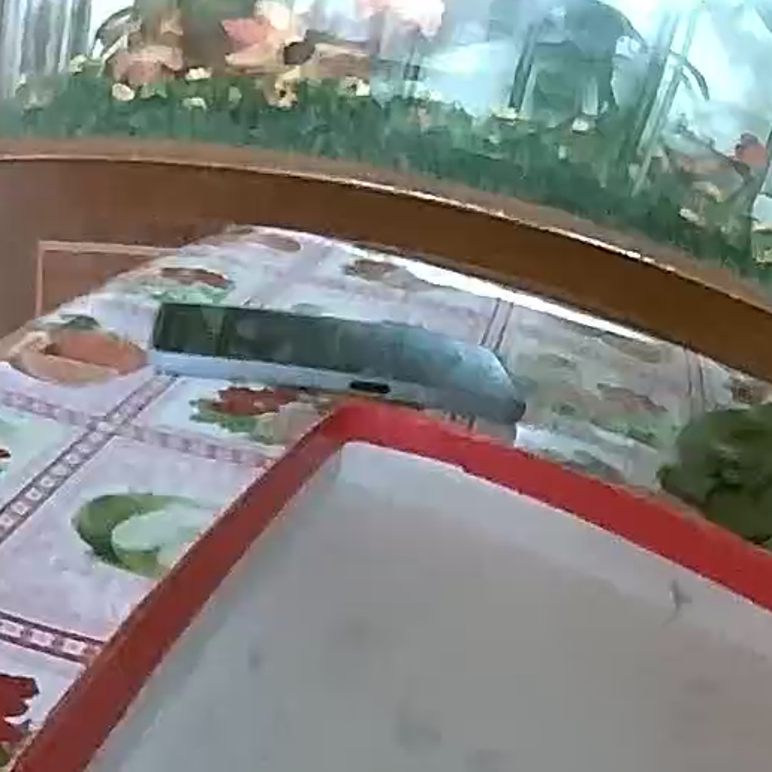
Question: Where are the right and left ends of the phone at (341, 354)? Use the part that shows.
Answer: (529, 394) and (151, 332)

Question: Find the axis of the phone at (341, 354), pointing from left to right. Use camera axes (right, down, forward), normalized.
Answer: [0.96, 0.18, 0.20]

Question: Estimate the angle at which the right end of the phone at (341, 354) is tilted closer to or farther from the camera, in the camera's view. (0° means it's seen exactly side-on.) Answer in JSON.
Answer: {"direction": "farther", "degrees": 9}

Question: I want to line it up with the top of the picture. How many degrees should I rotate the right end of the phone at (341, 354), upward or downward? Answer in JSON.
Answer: {"turn": "up", "degrees": 9}

